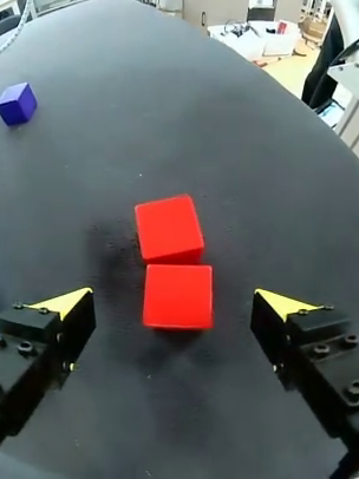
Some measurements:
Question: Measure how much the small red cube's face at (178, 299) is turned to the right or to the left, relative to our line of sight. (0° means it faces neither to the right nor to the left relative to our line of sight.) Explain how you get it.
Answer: Normal (right, down, forward): [0.00, -0.36, -0.93]
Result: 0°.

